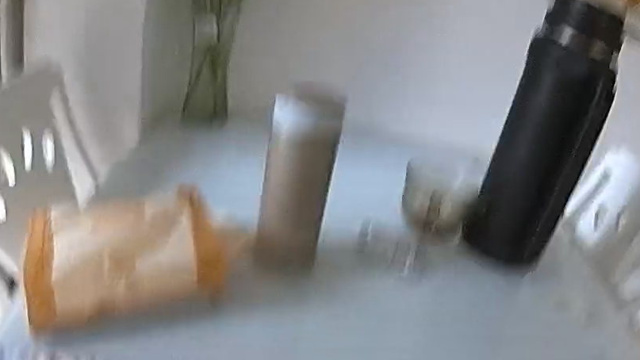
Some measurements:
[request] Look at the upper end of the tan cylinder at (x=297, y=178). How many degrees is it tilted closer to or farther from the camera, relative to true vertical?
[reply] 1 degree closer
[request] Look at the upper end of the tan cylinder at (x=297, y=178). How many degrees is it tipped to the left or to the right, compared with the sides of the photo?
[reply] 11 degrees right
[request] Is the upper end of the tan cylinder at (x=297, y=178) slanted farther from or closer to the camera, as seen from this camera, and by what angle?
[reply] 26 degrees closer
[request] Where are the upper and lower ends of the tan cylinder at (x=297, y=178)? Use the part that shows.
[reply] (x=315, y=88) and (x=281, y=269)
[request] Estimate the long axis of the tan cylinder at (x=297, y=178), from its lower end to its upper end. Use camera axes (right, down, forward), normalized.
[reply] [0.18, -0.89, -0.41]
